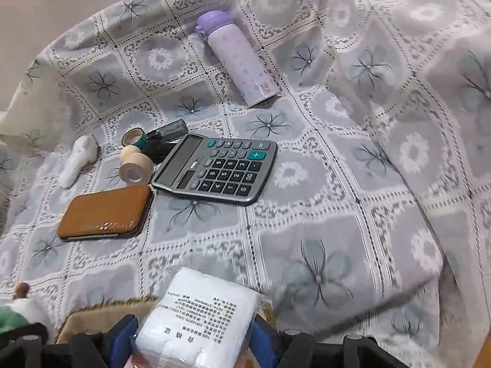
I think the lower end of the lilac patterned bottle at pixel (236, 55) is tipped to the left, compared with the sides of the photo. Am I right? No
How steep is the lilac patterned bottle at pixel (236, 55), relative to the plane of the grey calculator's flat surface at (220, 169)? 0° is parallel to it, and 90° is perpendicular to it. 55°
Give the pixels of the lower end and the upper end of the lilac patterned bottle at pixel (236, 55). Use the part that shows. (264, 100) and (206, 12)
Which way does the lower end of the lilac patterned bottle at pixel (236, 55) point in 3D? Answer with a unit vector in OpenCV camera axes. [0.46, 0.87, 0.18]
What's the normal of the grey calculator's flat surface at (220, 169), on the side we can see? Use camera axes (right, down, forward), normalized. [-0.18, -0.70, -0.69]
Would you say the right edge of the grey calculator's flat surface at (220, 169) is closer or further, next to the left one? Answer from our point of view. Closer
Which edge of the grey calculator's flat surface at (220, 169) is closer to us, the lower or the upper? Lower
